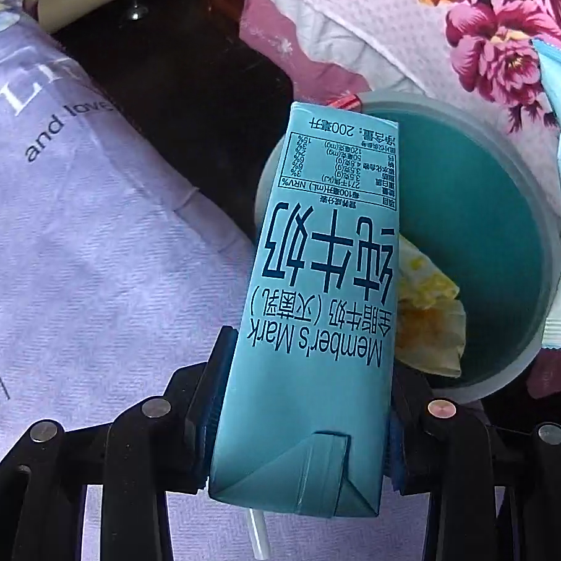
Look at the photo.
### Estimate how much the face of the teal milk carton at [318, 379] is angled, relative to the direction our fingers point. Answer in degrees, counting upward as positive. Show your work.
Normal (right, down, forward): x=0.02, y=-0.34, z=-0.94
Fingers: x=0.03, y=-0.36, z=0.93
Result: 41

